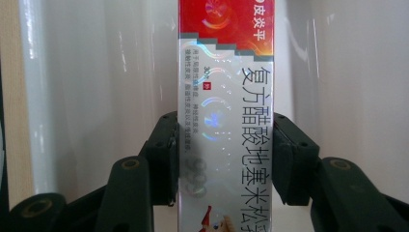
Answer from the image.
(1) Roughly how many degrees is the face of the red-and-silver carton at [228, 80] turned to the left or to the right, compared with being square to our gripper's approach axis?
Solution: Left by 1 degree.
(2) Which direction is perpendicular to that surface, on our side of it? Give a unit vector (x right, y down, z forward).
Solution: (-0.01, 0.03, -1.00)
